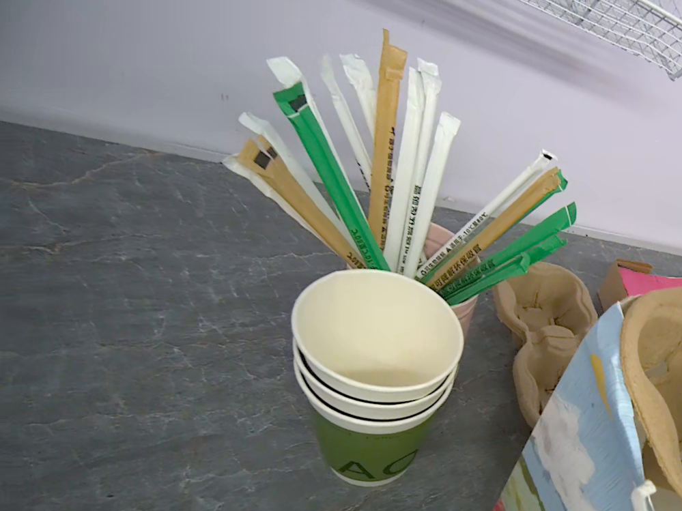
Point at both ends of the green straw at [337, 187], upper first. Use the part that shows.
[285, 85] and [381, 272]
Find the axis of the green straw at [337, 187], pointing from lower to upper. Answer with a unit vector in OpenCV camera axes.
[-0.35, -0.74, -0.57]
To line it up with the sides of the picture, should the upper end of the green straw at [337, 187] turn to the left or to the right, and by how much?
Turn it to the right by 27°
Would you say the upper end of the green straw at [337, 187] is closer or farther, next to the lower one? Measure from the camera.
Closer
